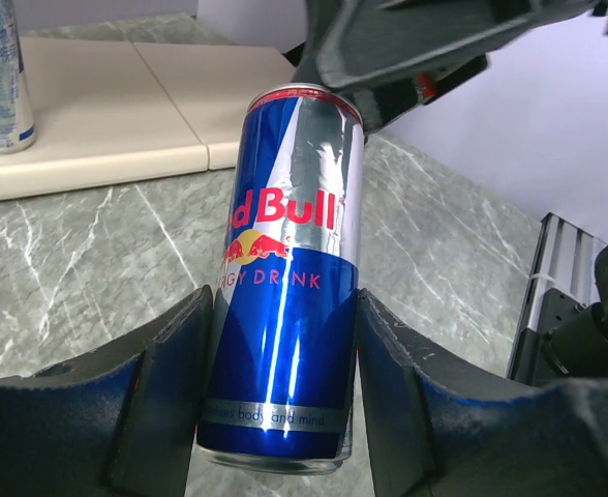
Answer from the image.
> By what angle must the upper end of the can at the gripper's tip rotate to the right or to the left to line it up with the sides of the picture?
Turn it to the left by 3 degrees.
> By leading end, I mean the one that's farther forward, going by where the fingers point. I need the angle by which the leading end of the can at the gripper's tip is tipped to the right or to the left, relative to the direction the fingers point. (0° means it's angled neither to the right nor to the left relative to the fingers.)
To the right by 2 degrees.
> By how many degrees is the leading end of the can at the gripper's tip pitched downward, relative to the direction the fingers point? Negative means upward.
-20
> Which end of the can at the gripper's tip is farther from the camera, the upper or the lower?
The upper end.
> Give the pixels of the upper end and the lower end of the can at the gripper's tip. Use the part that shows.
(298, 84) and (276, 472)
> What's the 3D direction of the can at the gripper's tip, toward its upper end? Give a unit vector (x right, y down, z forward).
x=0.04, y=-0.94, z=0.33
